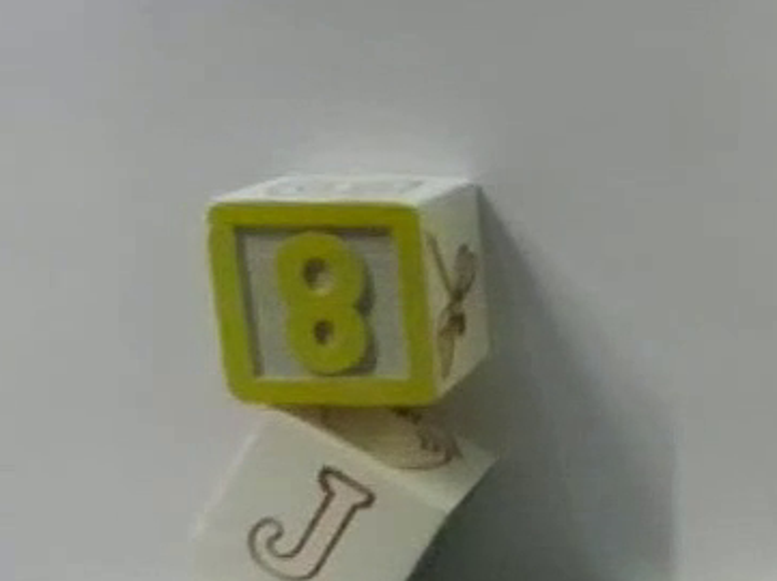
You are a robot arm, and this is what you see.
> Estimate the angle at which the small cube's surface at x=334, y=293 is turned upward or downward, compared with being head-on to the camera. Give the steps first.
Normal (right, down, forward): (-0.30, 0.18, -0.94)
Result: Downward by 11°
